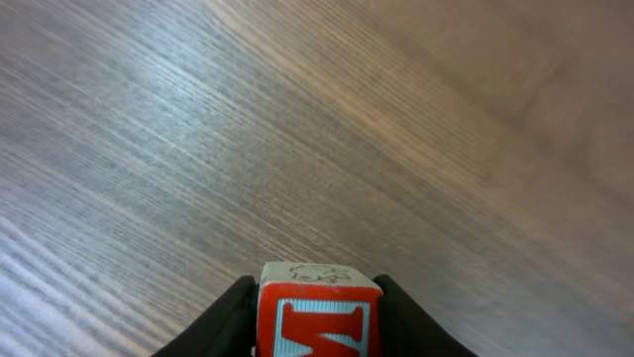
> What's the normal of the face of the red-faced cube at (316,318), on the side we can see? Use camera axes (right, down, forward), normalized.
[0.08, -0.06, -0.99]
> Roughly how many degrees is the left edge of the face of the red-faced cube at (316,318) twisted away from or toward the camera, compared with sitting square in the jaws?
5° toward the camera
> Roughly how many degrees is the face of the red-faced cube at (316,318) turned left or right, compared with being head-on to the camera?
5° right
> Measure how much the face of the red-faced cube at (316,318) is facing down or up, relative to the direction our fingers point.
29° up
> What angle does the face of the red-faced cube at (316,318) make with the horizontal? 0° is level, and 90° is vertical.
3°
